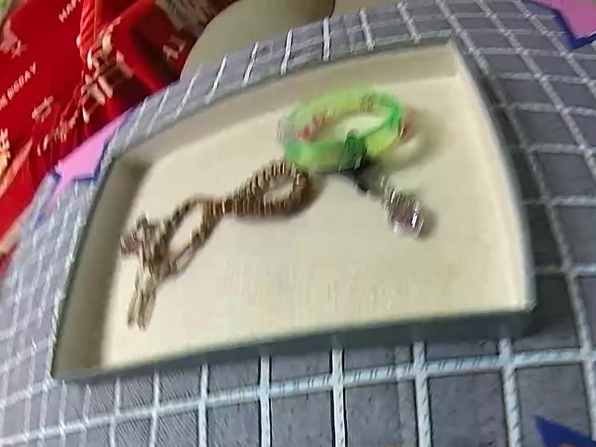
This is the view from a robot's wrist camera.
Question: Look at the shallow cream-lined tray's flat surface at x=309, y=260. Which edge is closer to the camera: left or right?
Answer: right

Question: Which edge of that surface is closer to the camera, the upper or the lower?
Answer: lower

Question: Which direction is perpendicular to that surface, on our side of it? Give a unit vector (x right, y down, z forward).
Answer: x=-0.41, y=-0.55, z=-0.73

